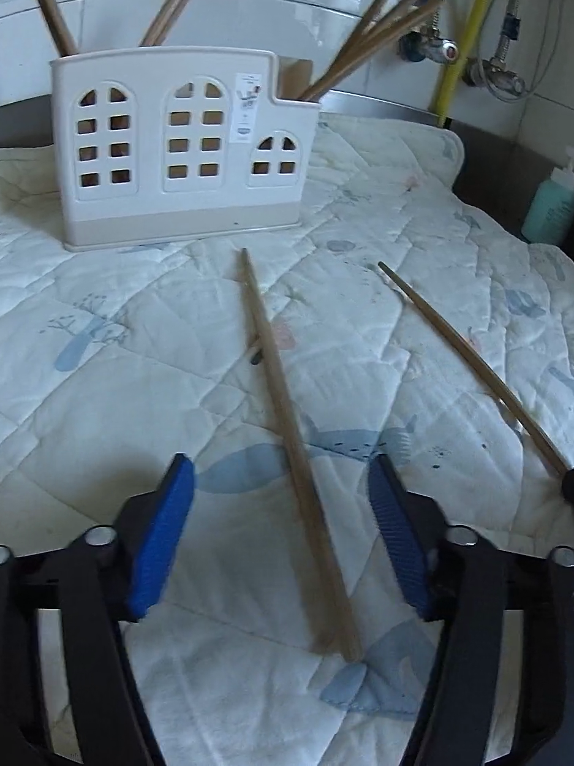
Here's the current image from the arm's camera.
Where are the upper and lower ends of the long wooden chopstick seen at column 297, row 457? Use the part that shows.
column 241, row 250 and column 355, row 661
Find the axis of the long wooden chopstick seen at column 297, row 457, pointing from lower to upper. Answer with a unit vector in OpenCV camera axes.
x=-0.22, y=-0.75, z=0.62
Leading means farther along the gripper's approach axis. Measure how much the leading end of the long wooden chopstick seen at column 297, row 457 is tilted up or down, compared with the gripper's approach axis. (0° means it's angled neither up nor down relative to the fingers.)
32 degrees up
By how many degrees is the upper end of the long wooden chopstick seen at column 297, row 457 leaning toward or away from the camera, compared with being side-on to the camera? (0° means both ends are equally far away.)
39 degrees away from the camera
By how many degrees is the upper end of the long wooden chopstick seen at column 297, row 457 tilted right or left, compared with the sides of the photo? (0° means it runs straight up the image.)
15 degrees left
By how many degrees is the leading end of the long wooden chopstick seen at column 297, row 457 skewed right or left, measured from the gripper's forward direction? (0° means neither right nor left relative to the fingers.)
14 degrees left
